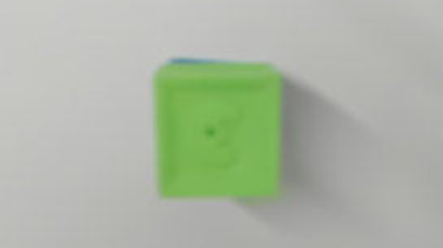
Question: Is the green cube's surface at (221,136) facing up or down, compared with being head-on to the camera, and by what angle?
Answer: 7 deg down

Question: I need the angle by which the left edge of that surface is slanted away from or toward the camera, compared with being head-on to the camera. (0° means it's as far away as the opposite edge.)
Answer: 1 deg away

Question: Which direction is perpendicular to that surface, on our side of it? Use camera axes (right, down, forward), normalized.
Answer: [-0.02, 0.11, -0.99]

